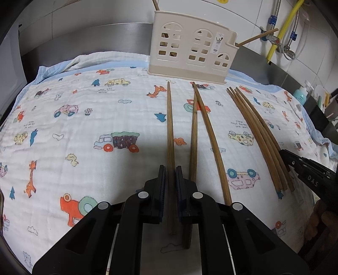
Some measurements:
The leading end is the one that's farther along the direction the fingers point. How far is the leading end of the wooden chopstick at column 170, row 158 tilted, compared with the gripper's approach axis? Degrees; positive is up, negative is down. 36
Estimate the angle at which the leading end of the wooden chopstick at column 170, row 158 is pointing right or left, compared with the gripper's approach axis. 1 degree left
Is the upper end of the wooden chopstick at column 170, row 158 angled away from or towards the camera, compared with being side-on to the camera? away from the camera
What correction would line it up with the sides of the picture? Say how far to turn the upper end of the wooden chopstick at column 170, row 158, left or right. turn it 2 degrees right
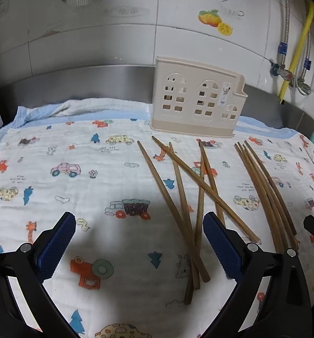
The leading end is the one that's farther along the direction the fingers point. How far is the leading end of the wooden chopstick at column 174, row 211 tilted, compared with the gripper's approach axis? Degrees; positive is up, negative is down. 32
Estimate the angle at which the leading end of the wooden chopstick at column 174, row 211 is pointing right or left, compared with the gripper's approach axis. 21 degrees left
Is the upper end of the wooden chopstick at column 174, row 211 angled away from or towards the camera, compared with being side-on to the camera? away from the camera
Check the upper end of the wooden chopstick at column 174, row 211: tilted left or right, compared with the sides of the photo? left
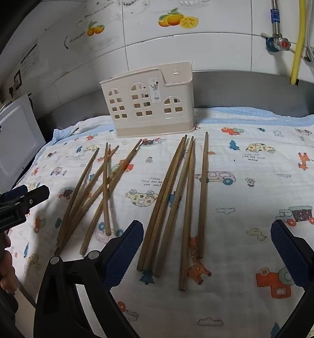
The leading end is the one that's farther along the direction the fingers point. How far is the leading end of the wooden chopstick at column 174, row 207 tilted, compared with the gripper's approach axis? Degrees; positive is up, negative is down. 32
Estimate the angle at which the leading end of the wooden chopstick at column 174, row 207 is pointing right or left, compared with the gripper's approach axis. 8 degrees right
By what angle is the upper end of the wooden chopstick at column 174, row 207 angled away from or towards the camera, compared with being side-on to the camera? 38 degrees away from the camera
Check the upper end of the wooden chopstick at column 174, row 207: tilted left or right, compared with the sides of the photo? right
